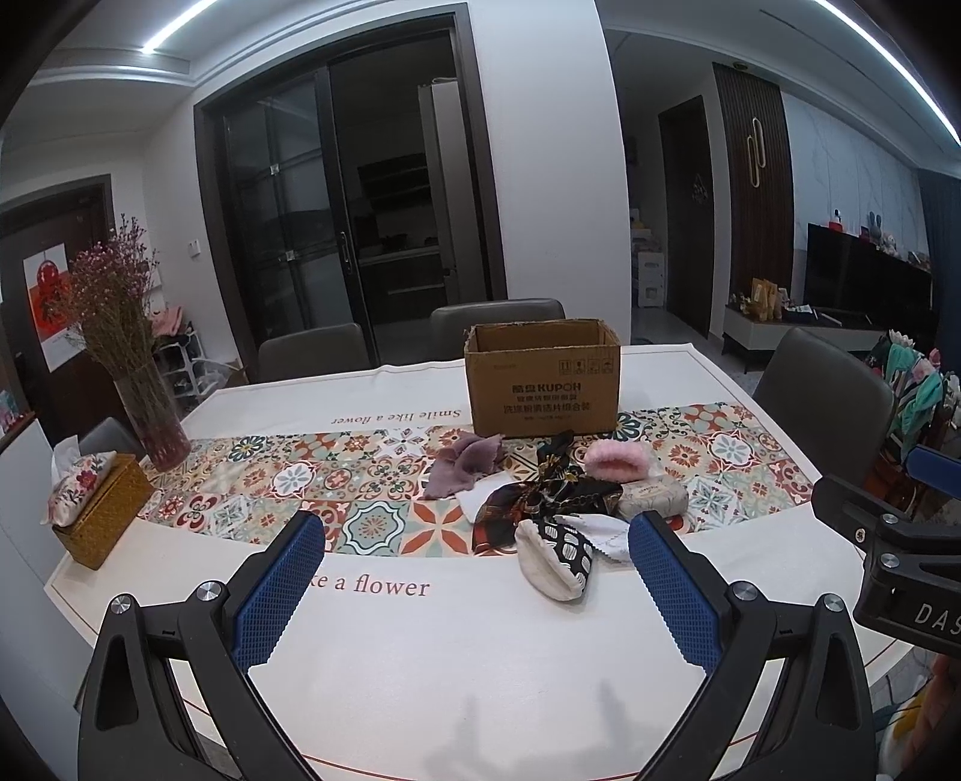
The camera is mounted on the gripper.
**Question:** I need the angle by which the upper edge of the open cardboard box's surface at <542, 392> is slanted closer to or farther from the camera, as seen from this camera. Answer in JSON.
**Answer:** {"direction": "closer", "degrees": 28}

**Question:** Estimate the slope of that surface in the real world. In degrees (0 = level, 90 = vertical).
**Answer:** 89 degrees.

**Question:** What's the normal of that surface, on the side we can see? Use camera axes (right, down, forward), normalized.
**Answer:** x=-0.10, y=0.47, z=-0.88

